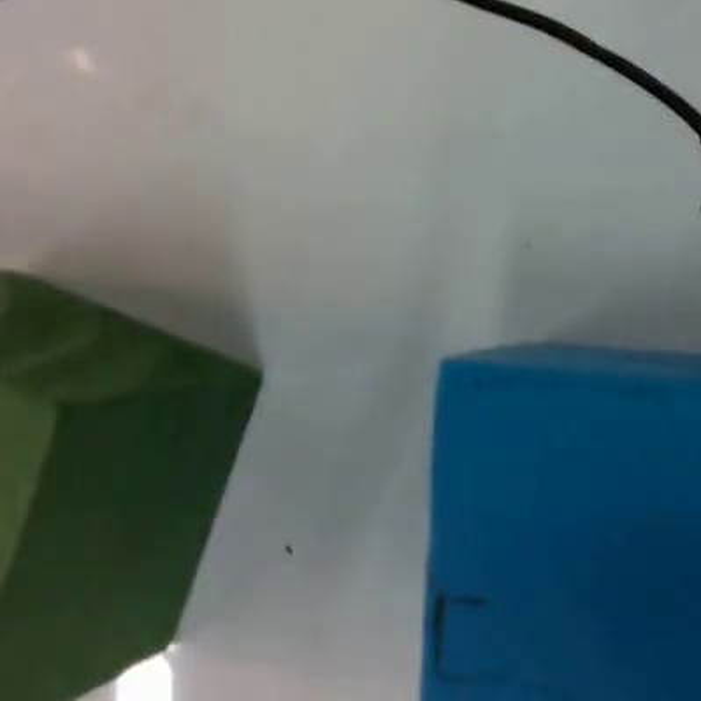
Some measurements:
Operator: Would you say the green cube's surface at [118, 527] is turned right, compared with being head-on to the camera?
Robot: yes
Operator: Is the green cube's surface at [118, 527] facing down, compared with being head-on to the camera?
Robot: yes
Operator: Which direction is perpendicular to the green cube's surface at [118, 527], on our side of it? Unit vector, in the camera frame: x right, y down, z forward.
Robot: [0.88, 0.30, -0.37]
